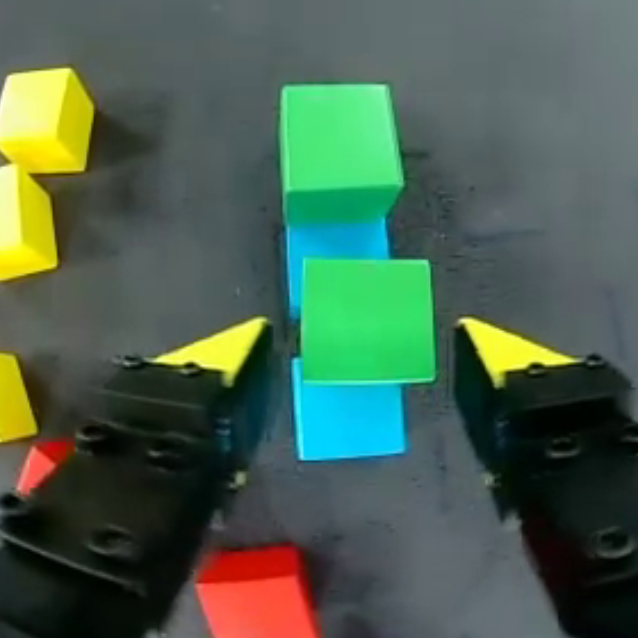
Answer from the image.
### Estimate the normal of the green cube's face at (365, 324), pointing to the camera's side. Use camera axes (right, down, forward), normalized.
(0.02, -0.09, -1.00)

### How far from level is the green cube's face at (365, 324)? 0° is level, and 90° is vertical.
2 degrees

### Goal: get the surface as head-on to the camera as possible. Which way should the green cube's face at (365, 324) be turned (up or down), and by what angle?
turn it down by 5 degrees

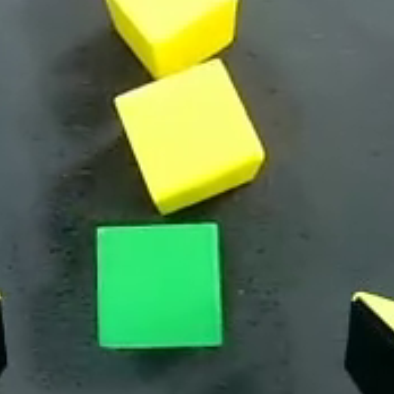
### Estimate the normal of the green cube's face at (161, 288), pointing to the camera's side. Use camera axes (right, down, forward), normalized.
(-0.03, -0.15, -0.99)

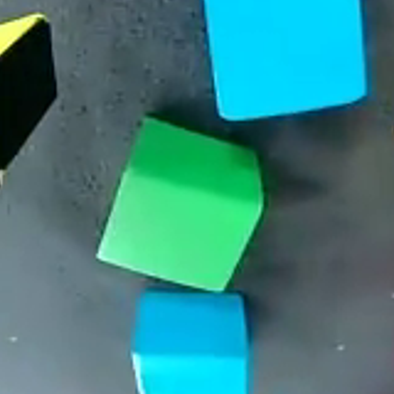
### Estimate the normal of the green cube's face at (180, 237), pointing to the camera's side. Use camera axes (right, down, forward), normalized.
(-0.06, 0.52, -0.85)

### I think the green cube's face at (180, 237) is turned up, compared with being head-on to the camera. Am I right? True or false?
false

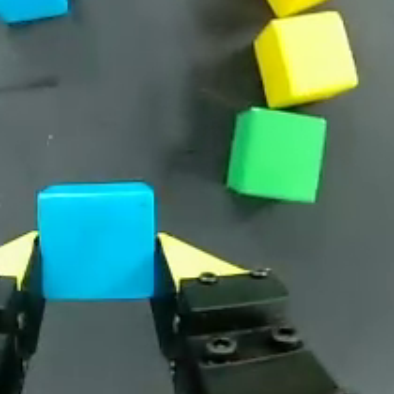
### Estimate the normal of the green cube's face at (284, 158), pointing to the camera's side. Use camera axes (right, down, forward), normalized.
(0.10, 0.07, -0.99)

